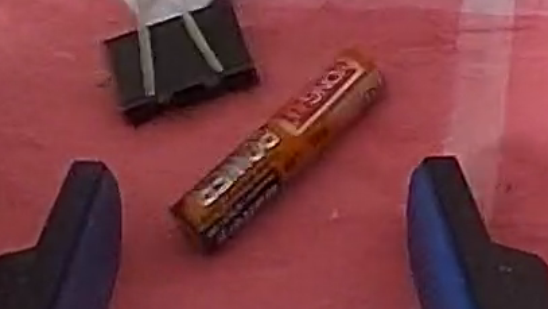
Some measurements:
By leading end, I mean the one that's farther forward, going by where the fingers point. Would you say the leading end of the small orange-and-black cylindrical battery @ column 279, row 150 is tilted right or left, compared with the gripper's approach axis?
Right.

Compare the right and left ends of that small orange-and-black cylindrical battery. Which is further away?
The right end.

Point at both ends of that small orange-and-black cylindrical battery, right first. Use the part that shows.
column 373, row 63 and column 185, row 235

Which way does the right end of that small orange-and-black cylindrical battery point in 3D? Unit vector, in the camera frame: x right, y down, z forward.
[0.72, -0.66, 0.22]

